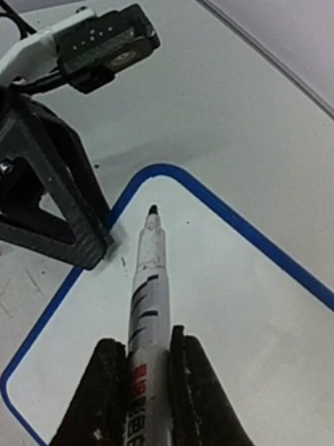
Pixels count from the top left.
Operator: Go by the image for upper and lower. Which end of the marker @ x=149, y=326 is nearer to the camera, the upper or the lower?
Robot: The lower end.
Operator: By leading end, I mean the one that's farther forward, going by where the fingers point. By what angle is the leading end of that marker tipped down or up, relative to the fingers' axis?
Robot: 6° down.
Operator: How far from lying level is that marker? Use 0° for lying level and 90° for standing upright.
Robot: 24°.
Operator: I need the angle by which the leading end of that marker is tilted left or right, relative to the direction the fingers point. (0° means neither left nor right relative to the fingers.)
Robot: 2° right.
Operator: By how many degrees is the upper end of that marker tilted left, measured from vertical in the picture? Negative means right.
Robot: -2
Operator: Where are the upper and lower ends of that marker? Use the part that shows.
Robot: x=153, y=206 and x=144, y=445
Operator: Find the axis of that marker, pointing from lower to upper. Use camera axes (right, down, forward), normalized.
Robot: [-0.01, -0.54, 0.84]
